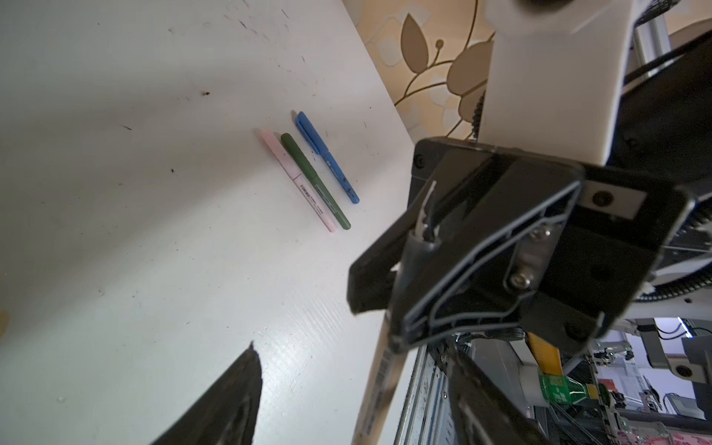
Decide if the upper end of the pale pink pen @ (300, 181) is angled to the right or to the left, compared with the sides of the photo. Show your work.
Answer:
Ends: upper (261, 127); lower (335, 230)
Result: To the left.
